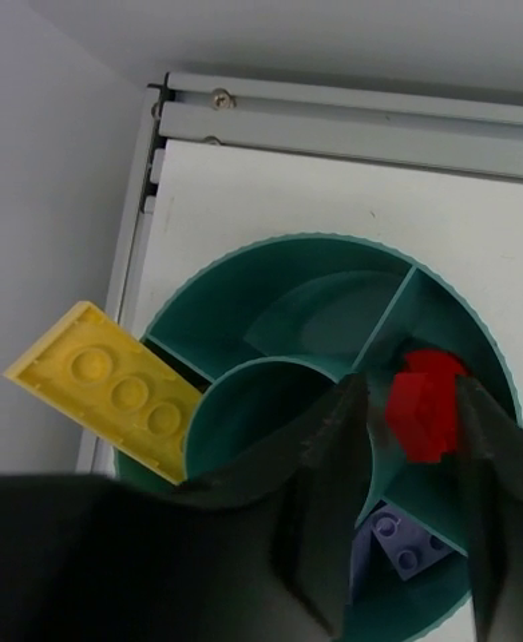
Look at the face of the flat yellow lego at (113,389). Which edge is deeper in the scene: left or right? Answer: right
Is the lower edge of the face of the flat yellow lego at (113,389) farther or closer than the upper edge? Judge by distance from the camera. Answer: farther
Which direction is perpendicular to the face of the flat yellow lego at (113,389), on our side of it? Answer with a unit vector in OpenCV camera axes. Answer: x=0.43, y=0.12, z=-0.89
